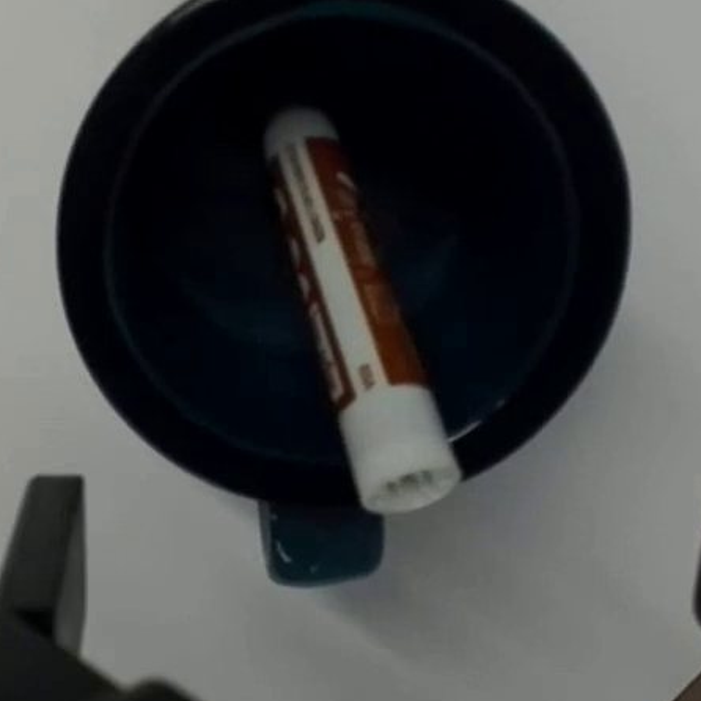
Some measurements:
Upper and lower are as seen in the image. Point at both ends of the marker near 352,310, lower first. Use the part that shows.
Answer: 415,509 and 288,110
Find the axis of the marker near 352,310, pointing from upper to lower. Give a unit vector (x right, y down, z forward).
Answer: x=0.25, y=0.82, z=-0.52
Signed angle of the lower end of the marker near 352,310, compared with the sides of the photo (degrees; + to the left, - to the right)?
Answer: -18
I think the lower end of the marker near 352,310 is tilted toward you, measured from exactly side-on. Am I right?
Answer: yes
